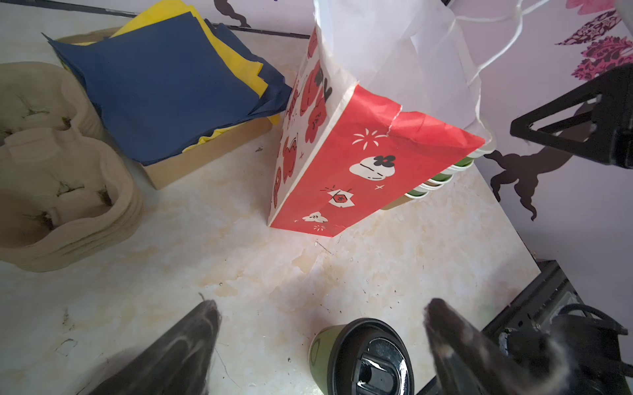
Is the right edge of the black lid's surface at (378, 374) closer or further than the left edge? further
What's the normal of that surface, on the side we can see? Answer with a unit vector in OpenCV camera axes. (0.40, -0.45, -0.80)
